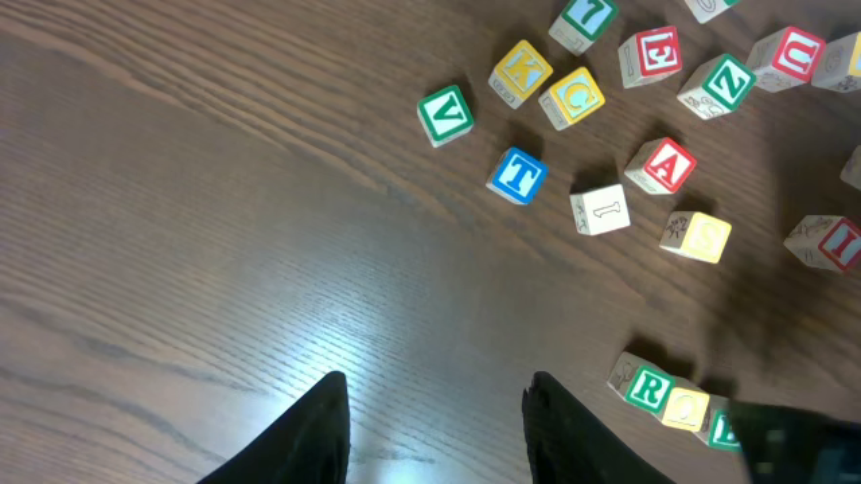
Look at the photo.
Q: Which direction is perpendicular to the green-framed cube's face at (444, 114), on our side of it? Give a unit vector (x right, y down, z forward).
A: (-0.01, 0.08, -1.00)
